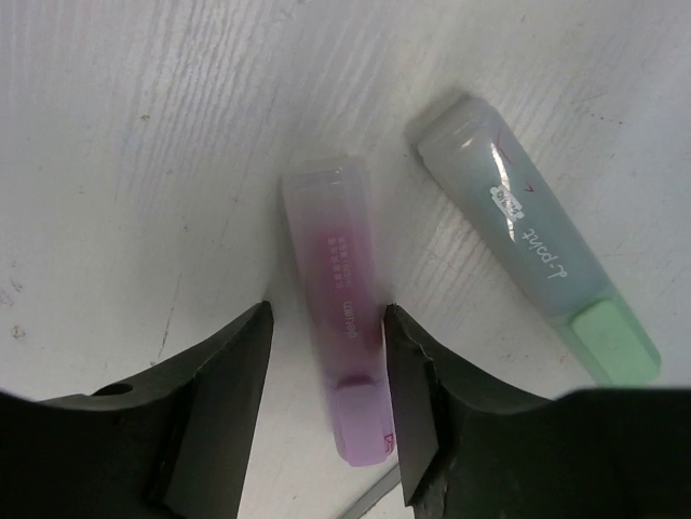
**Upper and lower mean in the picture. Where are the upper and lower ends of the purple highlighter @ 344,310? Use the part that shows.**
318,165 and 372,464

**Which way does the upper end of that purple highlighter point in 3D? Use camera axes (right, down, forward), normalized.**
x=-0.16, y=-0.92, z=-0.35

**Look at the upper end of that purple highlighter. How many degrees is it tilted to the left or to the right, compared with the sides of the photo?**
10 degrees left

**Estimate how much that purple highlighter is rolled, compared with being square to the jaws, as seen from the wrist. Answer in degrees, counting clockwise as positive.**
-11

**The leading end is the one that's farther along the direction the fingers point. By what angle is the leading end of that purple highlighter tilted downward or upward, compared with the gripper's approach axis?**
61 degrees up

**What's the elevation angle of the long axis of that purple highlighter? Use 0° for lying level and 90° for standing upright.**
5 degrees

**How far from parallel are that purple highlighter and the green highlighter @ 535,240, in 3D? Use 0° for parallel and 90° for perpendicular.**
32 degrees

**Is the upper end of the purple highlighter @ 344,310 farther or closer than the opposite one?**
closer

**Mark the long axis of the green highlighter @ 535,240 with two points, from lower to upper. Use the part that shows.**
638,385 and 444,114

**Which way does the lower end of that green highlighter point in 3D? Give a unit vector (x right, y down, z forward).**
x=0.65, y=0.70, z=0.29

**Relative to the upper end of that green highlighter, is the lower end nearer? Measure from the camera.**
no

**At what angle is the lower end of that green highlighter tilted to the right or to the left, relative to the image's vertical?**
36 degrees right

